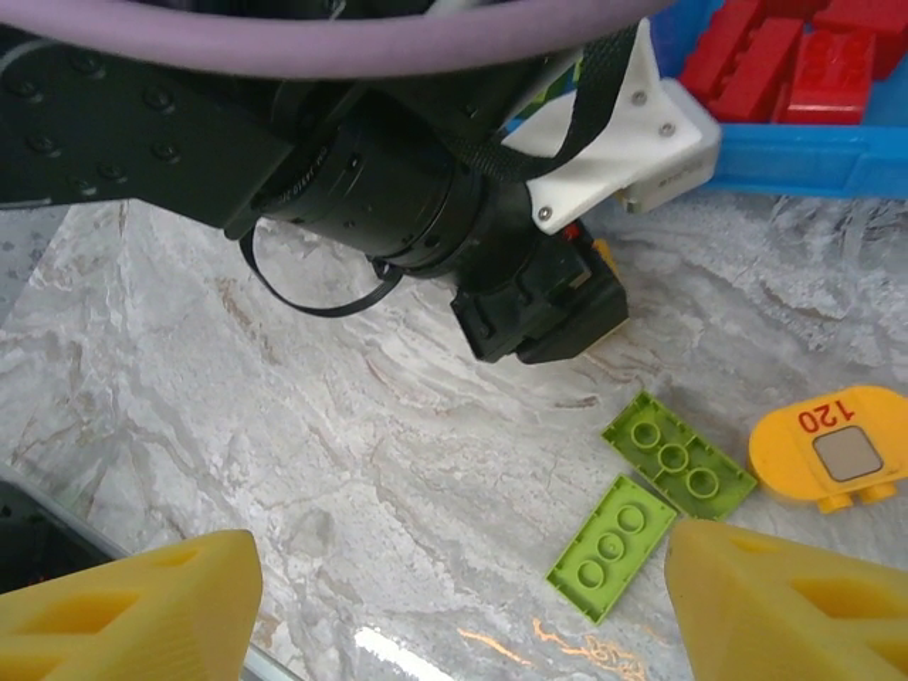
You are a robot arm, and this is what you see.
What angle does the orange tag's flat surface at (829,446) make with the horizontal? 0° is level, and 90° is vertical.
1 degree
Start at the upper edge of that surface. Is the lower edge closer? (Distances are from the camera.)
Yes
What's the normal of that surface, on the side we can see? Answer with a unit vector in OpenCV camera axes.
x=-0.43, y=-0.35, z=-0.83
